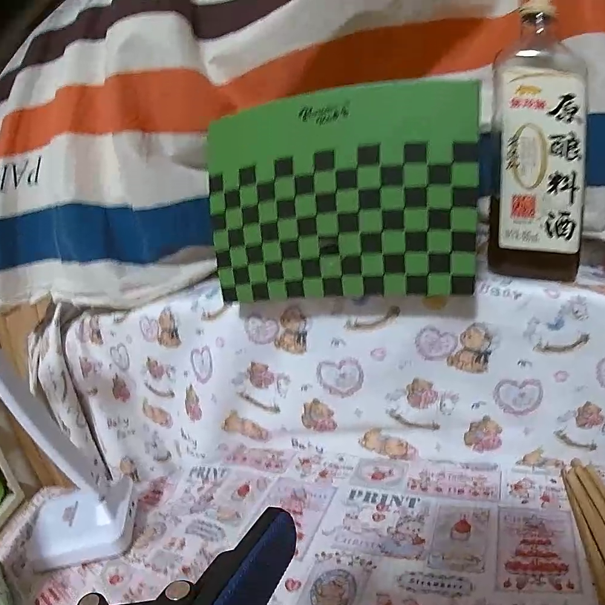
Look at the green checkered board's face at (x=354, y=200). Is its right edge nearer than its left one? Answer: yes
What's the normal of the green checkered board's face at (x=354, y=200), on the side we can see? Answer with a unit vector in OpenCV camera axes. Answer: x=-0.38, y=0.31, z=-0.87
